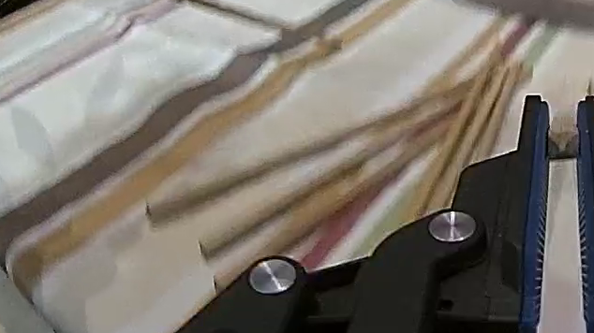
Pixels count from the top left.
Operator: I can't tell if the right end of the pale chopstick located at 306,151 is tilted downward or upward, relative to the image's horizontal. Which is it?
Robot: Upward
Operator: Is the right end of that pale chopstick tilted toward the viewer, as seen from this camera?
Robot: No
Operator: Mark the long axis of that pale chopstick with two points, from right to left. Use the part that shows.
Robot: 467,84 and 146,213
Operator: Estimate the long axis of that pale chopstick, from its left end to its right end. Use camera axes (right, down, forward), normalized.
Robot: (0.90, -0.39, 0.21)
